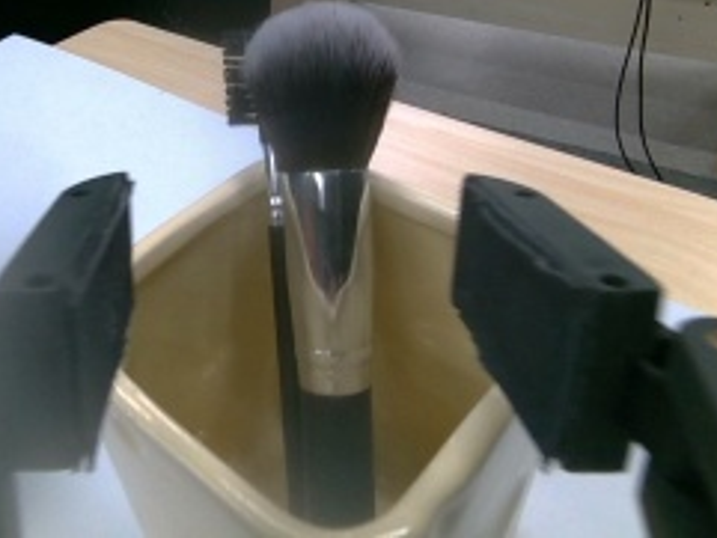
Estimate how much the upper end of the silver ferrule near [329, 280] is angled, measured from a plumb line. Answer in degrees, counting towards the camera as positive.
-35
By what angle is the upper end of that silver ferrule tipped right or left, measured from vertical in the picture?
left by 3°
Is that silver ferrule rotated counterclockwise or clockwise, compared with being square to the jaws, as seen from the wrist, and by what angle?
counterclockwise by 3°
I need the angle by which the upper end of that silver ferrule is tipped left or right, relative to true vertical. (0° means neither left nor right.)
right by 1°
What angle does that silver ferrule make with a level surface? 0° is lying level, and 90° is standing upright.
55°
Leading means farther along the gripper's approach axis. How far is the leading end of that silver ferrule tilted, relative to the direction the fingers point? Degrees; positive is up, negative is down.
74
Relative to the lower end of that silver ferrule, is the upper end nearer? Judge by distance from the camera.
yep
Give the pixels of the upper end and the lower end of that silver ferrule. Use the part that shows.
[324, 171] and [334, 394]
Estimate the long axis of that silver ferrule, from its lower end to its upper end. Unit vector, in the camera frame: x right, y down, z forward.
(-0.03, -0.98, -0.18)
